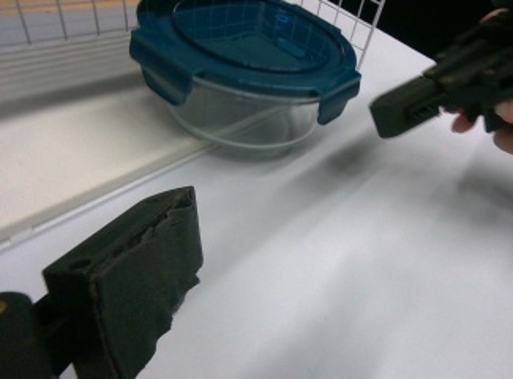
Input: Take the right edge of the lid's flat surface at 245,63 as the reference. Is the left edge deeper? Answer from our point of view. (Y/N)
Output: N
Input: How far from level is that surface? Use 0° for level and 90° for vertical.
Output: 1 degree
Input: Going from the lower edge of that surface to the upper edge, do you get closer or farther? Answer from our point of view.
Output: farther
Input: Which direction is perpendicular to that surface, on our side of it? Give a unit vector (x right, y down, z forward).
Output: (0.11, -0.68, -0.73)
